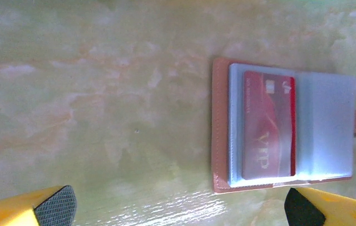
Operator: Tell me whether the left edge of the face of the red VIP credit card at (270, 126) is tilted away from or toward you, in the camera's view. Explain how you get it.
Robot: Normal (right, down, forward): x=0.34, y=-0.06, z=-0.94
Result: Toward.
